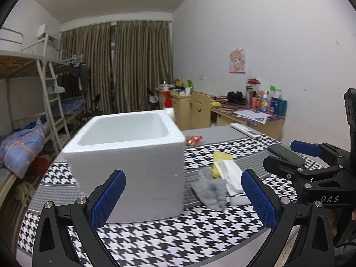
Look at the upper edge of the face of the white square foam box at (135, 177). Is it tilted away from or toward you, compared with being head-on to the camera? Toward
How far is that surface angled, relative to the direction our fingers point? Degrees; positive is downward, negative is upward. 6
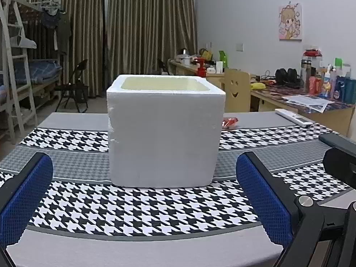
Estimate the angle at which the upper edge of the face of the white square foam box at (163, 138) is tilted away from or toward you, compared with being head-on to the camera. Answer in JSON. {"direction": "toward", "degrees": 24}
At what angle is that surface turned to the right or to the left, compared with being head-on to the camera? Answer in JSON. {"direction": "right", "degrees": 5}
